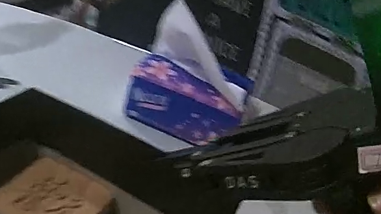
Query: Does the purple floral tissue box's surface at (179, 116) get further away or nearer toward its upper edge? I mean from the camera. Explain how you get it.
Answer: Normal (right, down, forward): [-0.25, 0.41, -0.88]
Result: Nearer
